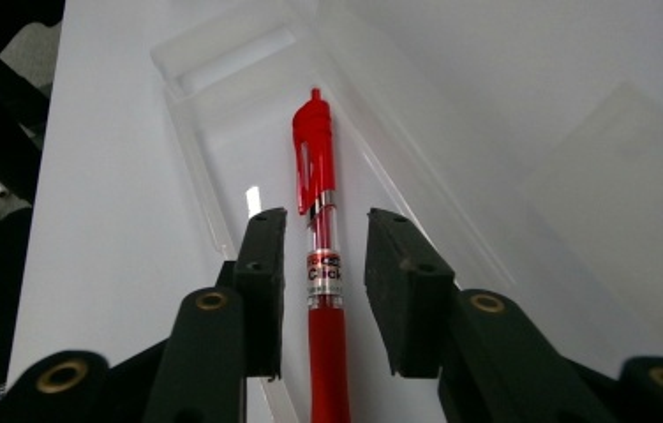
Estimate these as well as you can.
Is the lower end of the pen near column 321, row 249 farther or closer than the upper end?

closer

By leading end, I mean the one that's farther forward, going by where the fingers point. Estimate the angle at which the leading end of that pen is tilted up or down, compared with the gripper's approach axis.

up by 44°

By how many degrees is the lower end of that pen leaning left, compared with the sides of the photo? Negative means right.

-4

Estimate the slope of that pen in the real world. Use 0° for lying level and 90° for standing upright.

1°

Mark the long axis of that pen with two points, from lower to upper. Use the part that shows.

column 332, row 422 and column 310, row 89

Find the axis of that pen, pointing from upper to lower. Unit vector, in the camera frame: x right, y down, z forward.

[0.07, 0.88, -0.46]

